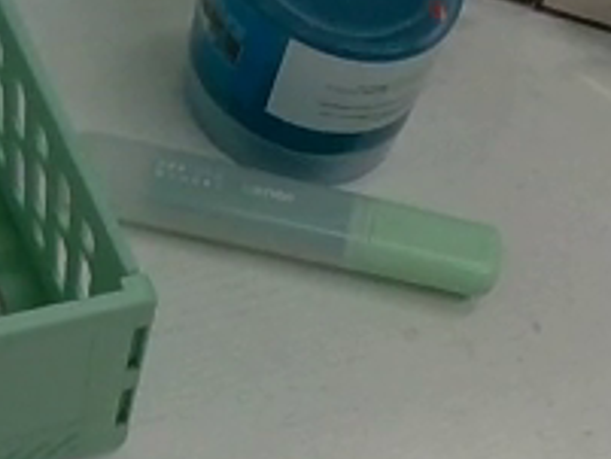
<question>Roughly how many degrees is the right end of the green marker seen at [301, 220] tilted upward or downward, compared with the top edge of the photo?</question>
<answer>14 deg down</answer>
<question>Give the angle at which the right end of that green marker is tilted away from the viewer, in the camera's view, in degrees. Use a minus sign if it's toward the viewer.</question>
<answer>2</answer>
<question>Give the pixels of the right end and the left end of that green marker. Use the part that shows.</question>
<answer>[499, 267] and [77, 166]</answer>
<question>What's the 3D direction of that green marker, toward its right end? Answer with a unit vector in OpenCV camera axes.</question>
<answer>x=0.97, y=0.22, z=0.04</answer>
